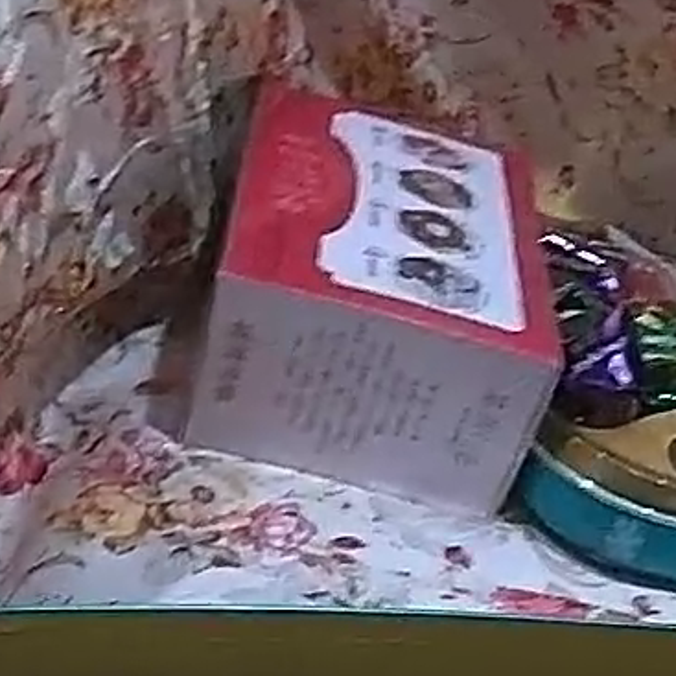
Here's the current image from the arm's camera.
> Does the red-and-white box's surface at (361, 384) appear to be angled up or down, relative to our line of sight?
Down
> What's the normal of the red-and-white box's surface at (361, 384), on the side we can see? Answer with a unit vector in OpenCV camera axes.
[-0.05, 0.50, -0.87]
